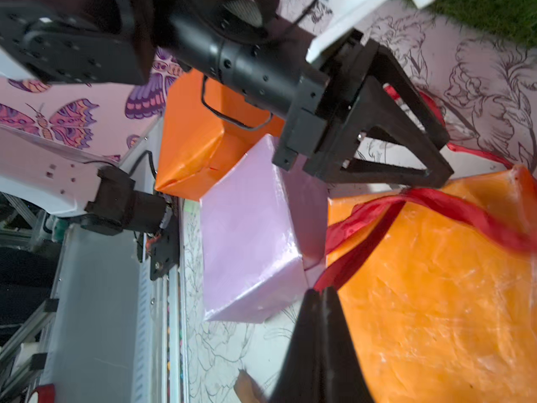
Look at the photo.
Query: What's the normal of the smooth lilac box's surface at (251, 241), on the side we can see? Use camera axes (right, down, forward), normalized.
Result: x=-0.71, y=-0.23, z=-0.66
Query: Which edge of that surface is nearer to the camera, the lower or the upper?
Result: Lower.
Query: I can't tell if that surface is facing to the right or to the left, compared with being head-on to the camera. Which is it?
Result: Left.
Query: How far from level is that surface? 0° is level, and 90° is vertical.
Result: 0 deg.
